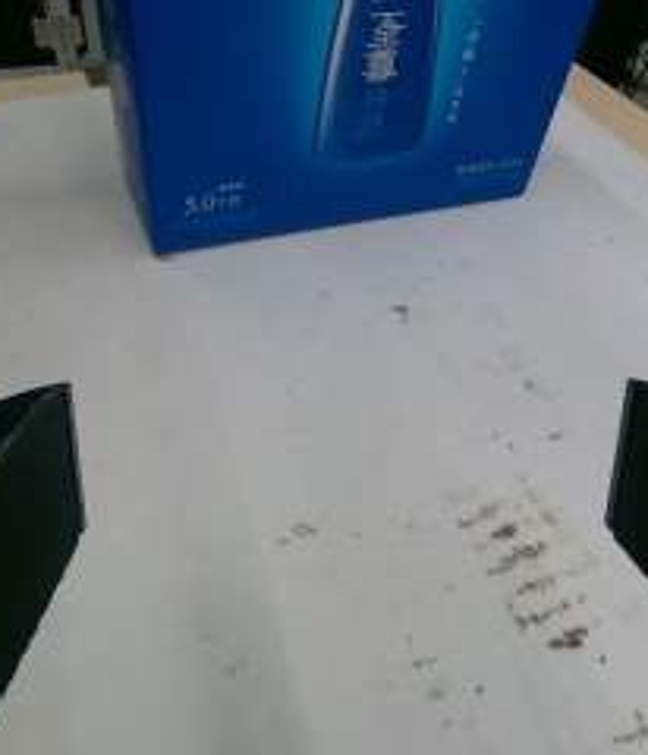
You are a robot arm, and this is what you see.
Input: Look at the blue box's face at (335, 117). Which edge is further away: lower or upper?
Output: the lower edge
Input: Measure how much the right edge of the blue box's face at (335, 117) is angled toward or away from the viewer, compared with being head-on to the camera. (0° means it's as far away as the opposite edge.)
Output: away from the viewer by 24°
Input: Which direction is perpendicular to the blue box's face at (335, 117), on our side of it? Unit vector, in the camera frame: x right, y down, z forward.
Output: x=0.34, y=0.72, z=-0.60
